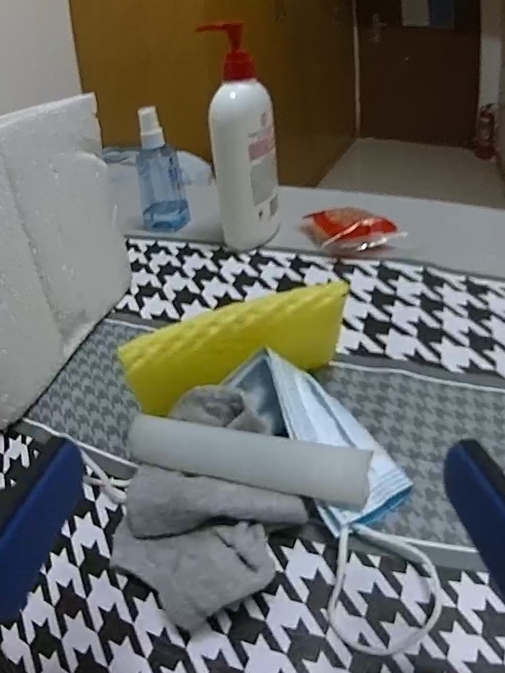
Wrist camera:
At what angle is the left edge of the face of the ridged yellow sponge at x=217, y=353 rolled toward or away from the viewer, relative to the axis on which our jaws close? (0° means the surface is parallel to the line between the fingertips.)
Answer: toward the viewer by 21°
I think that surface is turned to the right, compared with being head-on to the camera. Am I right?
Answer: yes
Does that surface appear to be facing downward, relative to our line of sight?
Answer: yes
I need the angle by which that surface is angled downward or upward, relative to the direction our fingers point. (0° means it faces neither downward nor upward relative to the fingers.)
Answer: downward by 22°
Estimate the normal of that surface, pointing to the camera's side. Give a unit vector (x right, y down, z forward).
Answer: [0.34, 0.59, -0.73]
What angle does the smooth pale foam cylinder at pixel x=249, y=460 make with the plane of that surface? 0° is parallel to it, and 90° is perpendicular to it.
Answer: 38°
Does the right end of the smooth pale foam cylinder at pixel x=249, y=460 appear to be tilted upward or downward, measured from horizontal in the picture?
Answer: downward
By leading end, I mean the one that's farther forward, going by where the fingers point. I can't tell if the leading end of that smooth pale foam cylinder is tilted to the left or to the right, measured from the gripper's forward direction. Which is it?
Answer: to the left
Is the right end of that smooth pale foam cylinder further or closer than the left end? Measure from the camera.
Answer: closer
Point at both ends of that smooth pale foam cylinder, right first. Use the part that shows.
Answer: x=371, y=482 and x=129, y=430
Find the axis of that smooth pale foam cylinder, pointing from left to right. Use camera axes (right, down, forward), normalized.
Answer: [0.95, 0.13, -0.29]
